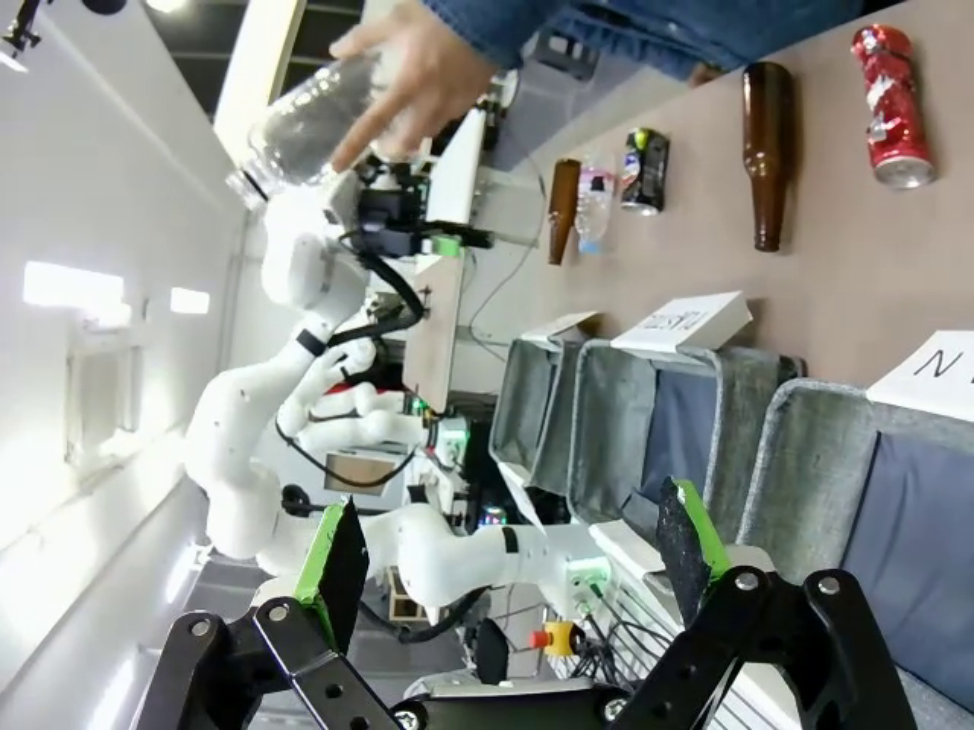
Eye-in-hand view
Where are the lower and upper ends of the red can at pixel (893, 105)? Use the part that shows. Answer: (902, 187) and (878, 24)
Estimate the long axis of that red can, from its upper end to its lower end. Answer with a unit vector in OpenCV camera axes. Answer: [-0.12, 0.99, 0.01]
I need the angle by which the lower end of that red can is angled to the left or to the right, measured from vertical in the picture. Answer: to the right by 8 deg
